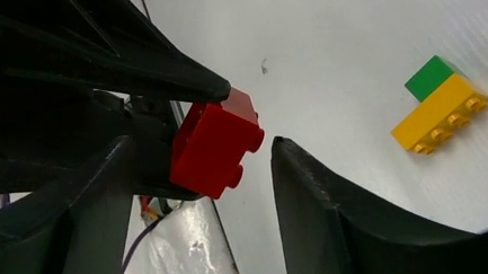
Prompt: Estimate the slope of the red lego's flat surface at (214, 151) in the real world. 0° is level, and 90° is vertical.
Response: 57 deg

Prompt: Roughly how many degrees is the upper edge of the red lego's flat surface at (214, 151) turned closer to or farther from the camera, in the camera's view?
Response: Closer by 28 deg

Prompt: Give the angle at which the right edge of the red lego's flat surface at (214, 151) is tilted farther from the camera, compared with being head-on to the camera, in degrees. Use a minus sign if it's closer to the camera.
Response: 1

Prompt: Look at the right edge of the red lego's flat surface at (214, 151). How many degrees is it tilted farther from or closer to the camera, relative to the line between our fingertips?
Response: 0 deg

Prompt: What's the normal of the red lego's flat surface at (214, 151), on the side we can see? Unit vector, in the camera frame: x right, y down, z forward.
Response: x=0.08, y=0.45, z=-0.89

